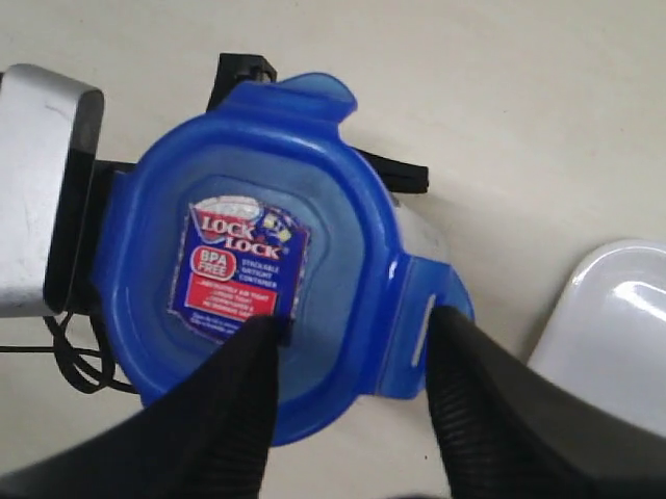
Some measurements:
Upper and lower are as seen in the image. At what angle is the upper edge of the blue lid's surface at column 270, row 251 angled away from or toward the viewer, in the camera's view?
toward by 3°
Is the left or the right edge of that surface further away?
left
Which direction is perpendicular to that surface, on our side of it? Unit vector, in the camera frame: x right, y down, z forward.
[-0.28, 0.05, -0.96]
